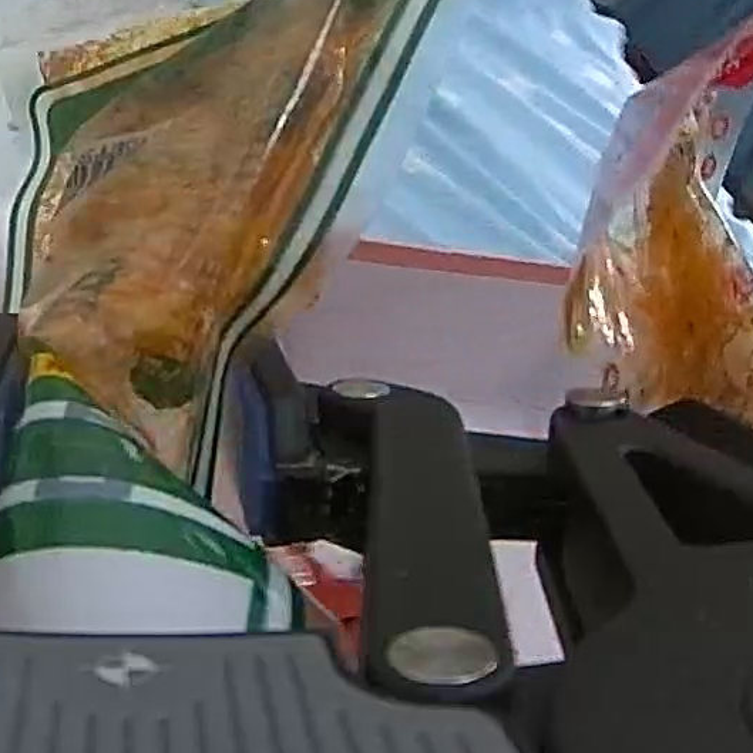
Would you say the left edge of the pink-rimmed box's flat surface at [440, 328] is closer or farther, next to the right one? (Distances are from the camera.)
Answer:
Closer.
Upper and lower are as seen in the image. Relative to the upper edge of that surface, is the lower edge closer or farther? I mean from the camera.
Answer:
Farther.
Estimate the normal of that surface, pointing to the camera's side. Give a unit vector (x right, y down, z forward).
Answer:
[0.32, 0.81, -0.50]
